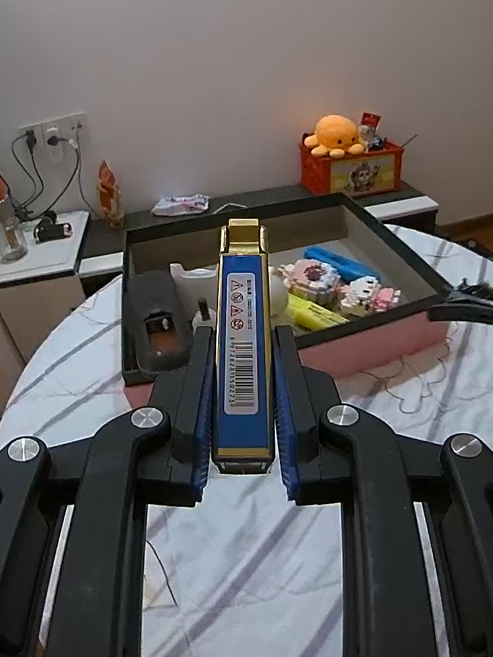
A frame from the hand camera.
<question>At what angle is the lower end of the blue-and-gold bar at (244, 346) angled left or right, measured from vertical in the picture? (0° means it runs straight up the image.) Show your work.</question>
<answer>Ends: lower (244, 474); upper (243, 216)
Result: 0°.</answer>
